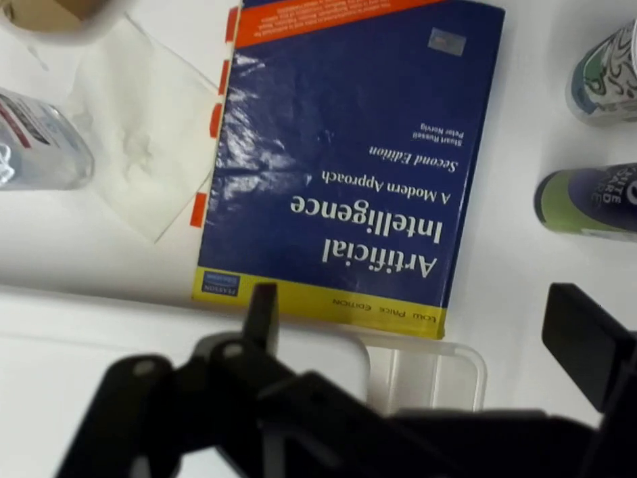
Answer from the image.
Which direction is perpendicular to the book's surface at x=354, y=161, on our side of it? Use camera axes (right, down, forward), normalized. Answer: (0.04, 0.04, -1.00)
